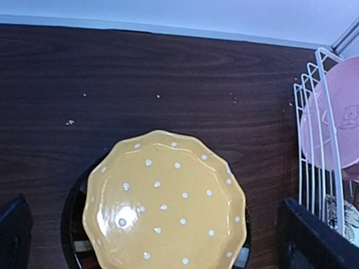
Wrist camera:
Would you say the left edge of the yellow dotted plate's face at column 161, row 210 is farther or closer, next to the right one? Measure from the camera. Closer.
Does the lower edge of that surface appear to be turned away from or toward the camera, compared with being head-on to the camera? Toward the camera.
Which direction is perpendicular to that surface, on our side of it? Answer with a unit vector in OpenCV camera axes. [0.42, -0.37, -0.83]
